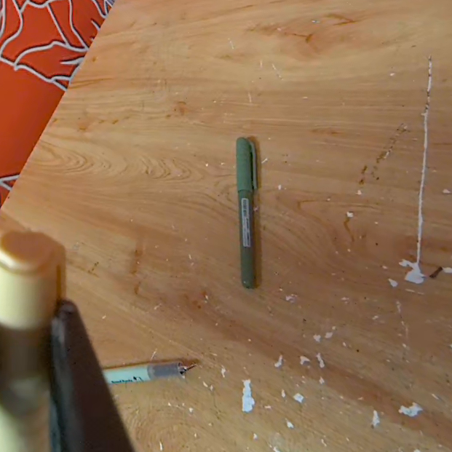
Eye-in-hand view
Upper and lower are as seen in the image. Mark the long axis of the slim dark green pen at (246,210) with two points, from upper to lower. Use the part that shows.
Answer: (246,137) and (247,288)
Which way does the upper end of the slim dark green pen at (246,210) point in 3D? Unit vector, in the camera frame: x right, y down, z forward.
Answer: x=0.07, y=-0.88, z=0.47
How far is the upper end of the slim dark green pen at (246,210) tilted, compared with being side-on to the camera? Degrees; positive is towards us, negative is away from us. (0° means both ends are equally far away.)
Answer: -30
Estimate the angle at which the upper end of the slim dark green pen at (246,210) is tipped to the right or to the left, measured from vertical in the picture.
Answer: 1° left.
